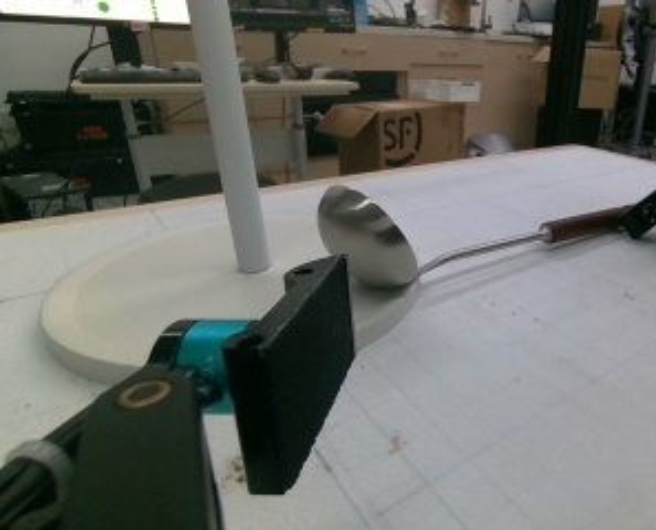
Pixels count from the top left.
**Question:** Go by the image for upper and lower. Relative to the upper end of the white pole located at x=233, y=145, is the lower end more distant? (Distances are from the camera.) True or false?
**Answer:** True.

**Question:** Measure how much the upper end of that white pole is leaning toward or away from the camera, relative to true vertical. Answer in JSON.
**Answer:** {"direction": "away", "degrees": 1}

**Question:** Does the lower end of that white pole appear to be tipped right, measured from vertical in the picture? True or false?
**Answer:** True.

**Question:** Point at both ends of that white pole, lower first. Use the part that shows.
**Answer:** x=255, y=272 and x=209, y=0

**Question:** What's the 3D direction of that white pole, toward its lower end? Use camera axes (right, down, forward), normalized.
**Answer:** [0.09, 0.91, 0.41]

